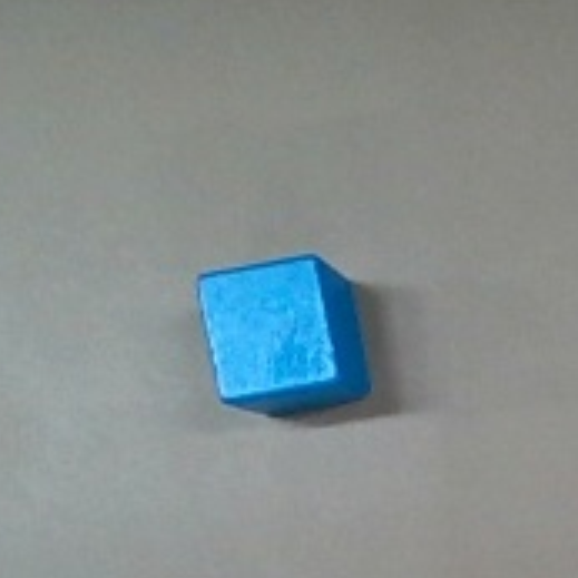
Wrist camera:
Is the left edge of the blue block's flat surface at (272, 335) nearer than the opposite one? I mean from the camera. no
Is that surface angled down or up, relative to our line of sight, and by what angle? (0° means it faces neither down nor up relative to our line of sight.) 9° up
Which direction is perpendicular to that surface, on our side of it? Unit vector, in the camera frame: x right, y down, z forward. (-0.26, -0.18, -0.95)
